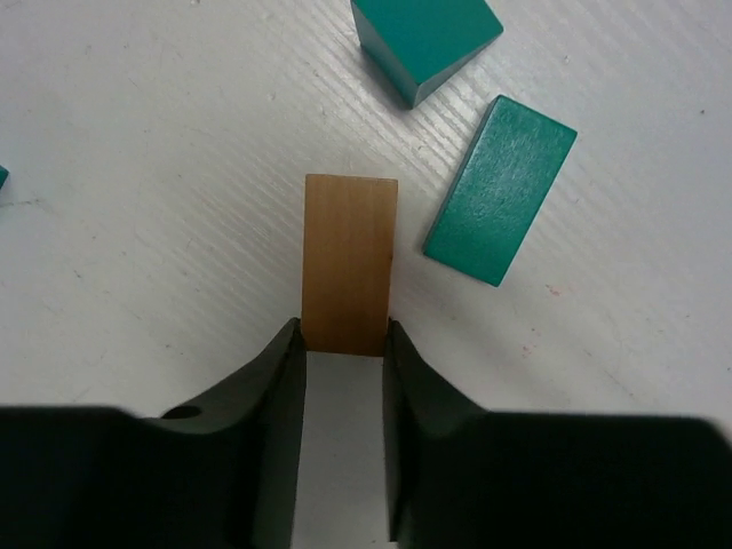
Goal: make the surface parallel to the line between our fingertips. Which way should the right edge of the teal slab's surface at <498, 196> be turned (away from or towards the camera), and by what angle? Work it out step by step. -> Normal (right, down, forward): x=-0.07, y=0.19, z=-0.98
Line between the fingertips: x=1.00, y=0.01, z=0.00
Result: Turn it away from the camera by 4°
